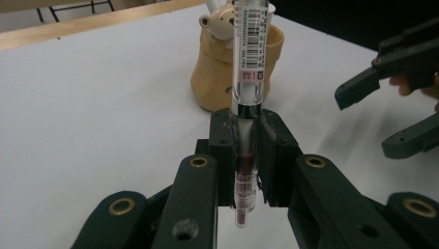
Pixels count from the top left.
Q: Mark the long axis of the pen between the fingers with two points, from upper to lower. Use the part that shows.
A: (251, 0) and (244, 227)
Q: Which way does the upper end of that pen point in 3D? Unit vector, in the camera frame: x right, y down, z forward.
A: [-0.01, -0.94, -0.35]
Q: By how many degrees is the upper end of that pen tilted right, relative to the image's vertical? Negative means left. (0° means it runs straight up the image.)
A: 2
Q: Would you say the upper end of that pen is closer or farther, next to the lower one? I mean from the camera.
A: closer
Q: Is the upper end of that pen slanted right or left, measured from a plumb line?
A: left
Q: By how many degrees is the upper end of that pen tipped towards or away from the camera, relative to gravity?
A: 21 degrees away from the camera
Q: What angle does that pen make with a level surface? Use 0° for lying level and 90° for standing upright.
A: 65 degrees
